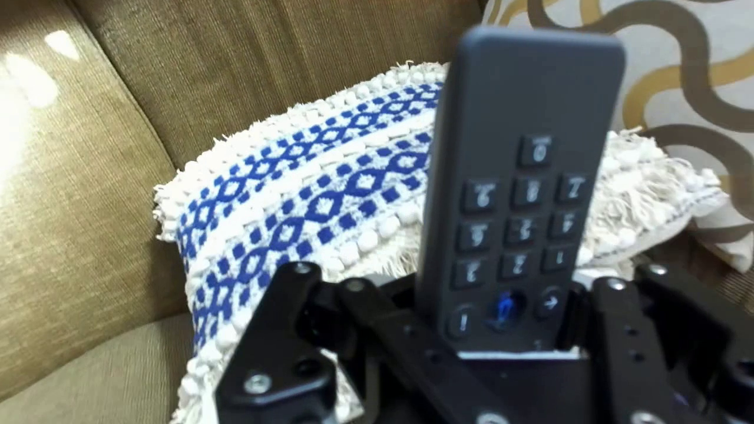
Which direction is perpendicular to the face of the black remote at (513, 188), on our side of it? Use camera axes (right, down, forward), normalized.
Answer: [0.22, 0.36, -0.90]
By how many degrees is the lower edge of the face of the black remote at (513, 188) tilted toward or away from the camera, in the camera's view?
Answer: Away by 21°
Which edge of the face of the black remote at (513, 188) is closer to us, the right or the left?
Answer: Left
